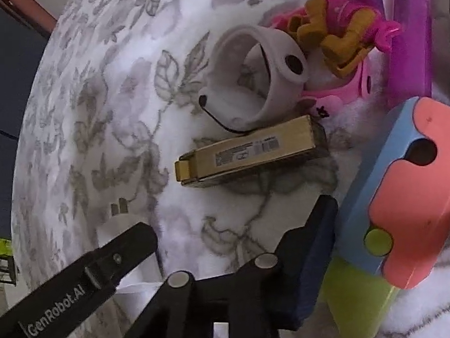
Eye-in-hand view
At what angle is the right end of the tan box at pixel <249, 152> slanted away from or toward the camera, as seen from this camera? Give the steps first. Ends: right <324, 130>; left <174, 174>
Axis, left to right (right, down, forward): [0.79, -0.22, -0.58]
Result: Toward the camera by 32 degrees.
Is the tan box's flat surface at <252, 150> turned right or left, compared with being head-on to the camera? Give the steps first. Normal (right, down, forward): [-0.60, -0.03, -0.80]
Result: Left.
